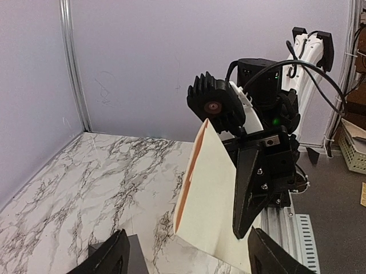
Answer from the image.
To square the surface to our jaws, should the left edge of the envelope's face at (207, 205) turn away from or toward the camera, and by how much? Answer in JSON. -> {"turn": "away", "degrees": 54}
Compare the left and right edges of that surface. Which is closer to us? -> left
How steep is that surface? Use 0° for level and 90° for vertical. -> 63 deg
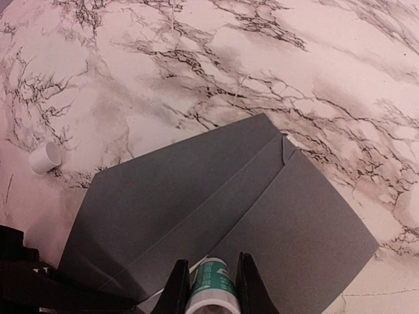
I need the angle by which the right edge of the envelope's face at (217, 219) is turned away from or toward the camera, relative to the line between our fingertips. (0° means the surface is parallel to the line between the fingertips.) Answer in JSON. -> {"direction": "toward", "degrees": 6}
